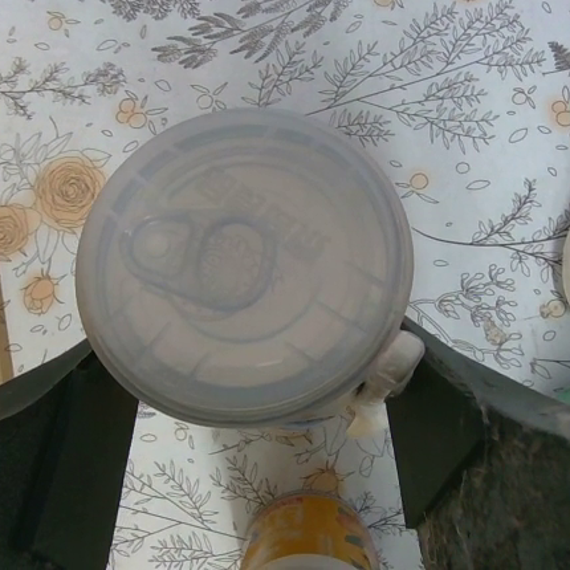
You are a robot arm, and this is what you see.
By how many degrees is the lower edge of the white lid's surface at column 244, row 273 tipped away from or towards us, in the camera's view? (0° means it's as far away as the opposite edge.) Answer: Towards by 7°.
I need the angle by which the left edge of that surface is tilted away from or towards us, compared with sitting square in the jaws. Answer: Away by 1°.
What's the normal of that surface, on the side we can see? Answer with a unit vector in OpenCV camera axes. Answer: x=0.01, y=-0.10, z=-0.99
